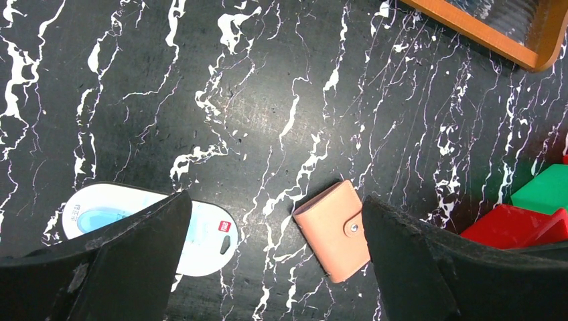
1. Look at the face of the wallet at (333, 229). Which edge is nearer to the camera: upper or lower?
Upper
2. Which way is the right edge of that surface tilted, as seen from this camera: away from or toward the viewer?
Away
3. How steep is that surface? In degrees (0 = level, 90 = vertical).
3°
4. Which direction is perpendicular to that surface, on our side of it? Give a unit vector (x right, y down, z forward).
x=0.35, y=0.08, z=-0.93
